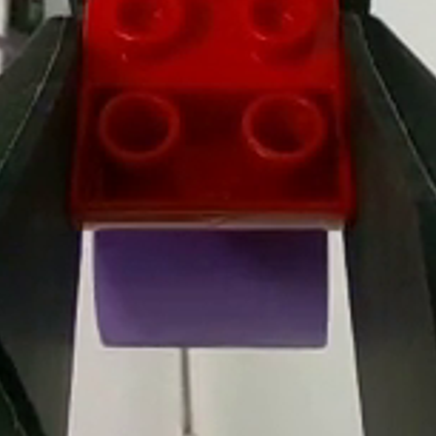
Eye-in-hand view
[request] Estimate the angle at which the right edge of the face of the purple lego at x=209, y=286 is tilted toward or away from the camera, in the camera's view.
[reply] 4° away from the camera
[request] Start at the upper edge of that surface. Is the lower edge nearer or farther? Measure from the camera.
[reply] farther
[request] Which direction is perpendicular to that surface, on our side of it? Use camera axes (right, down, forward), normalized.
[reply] (0.05, 0.76, -0.65)
